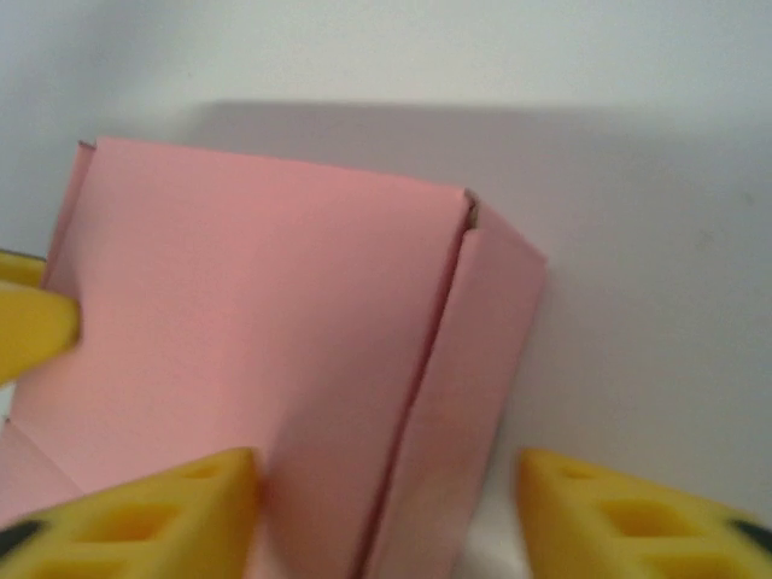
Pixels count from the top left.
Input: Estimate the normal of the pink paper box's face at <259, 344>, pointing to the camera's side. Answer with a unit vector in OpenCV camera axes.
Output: (-0.53, -0.15, -0.84)
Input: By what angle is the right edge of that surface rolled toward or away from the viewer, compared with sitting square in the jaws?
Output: Toward by 31 degrees.
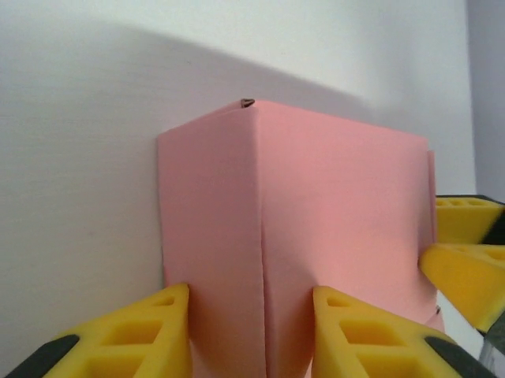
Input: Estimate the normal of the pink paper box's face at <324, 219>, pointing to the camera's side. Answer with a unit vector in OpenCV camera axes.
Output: (0.72, -0.02, -0.69)
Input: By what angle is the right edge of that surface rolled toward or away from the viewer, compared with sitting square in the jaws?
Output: Away by 47 degrees.
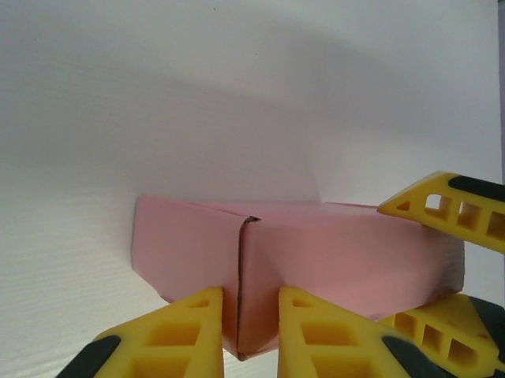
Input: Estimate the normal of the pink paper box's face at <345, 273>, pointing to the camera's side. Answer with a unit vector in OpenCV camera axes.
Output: (0.61, 0.06, -0.79)
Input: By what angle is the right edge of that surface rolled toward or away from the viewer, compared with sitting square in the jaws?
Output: Away by 38 degrees.
